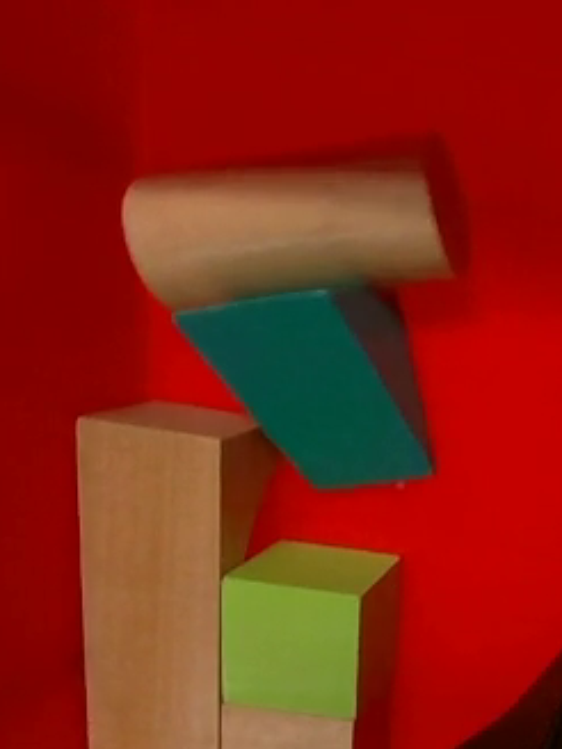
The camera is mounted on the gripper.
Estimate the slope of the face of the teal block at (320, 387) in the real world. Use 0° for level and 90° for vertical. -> 50 deg.
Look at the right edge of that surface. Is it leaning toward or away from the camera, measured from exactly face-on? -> Toward the camera.
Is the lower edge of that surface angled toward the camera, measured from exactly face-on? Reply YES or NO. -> NO
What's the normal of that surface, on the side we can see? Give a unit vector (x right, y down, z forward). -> (-0.25, 0.57, -0.78)
